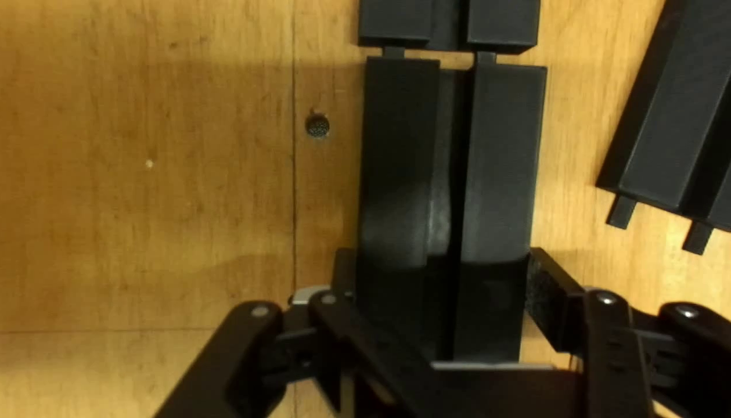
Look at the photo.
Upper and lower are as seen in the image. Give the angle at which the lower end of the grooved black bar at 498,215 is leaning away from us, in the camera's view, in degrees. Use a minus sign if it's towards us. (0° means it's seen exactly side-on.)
4

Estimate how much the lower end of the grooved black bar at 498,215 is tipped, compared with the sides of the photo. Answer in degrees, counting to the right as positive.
-5

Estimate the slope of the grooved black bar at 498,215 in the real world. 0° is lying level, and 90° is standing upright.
2 degrees.

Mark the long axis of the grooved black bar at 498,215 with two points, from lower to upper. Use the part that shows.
486,364 and 510,64

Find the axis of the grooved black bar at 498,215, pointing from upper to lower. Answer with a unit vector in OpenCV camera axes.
(-0.06, 1.00, 0.07)

